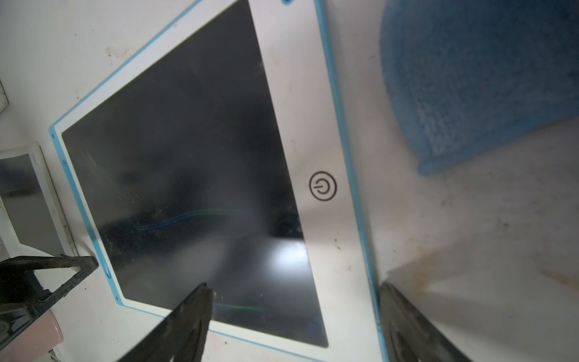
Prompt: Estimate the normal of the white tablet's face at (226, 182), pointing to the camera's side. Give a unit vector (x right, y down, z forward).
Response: (-0.42, 0.25, -0.87)

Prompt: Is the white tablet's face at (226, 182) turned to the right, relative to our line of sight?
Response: No.

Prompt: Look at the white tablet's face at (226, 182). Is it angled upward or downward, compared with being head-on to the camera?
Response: Downward.

